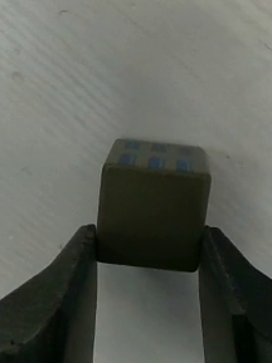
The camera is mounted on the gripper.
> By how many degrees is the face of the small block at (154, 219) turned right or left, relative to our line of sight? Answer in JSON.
{"direction": "left", "degrees": 5}
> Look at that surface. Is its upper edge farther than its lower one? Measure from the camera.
no
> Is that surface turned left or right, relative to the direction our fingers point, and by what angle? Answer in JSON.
{"direction": "left", "degrees": 5}
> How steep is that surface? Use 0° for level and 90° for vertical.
1 deg
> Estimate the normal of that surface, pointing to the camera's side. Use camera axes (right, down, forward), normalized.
x=-0.11, y=0.29, z=-0.95
